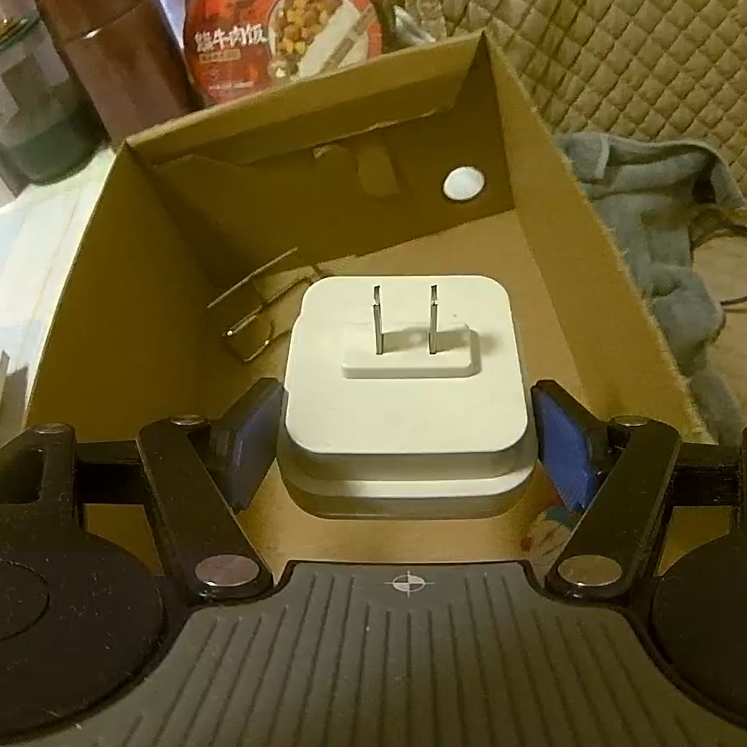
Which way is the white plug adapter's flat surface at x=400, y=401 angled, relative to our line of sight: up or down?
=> up
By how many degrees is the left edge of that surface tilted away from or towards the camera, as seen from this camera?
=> 4 degrees away from the camera
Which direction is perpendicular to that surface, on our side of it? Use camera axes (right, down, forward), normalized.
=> x=-0.09, y=-0.61, z=-0.79
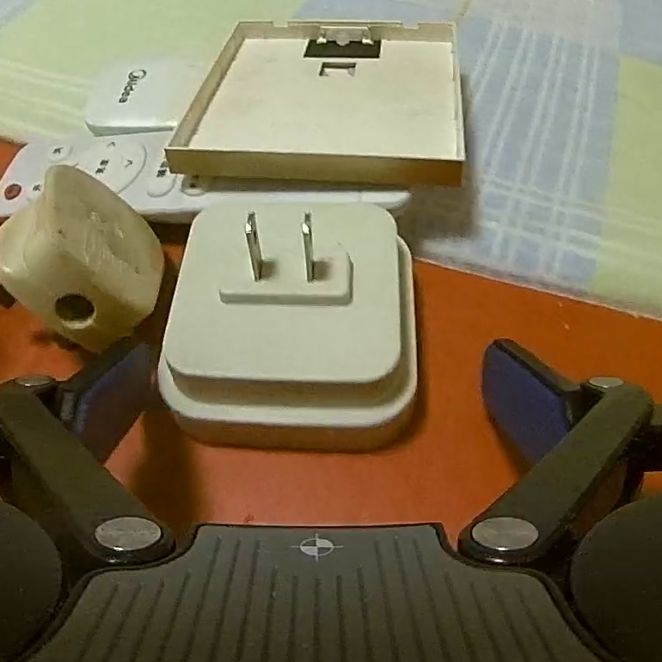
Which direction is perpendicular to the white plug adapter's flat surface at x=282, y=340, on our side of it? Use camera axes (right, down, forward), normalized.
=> x=-0.03, y=-0.52, z=-0.85
